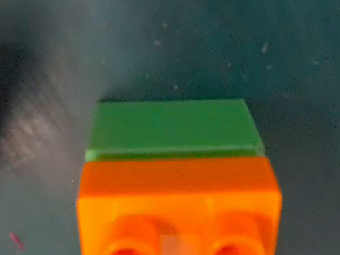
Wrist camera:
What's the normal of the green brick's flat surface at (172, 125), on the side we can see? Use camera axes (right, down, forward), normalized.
x=0.03, y=-0.84, z=-0.55
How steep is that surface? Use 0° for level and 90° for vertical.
84 degrees
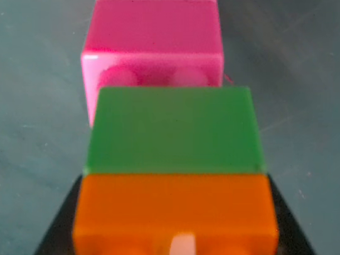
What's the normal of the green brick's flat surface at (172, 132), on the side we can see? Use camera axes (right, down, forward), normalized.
x=0.05, y=-0.55, z=-0.84
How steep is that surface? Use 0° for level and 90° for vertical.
83 degrees
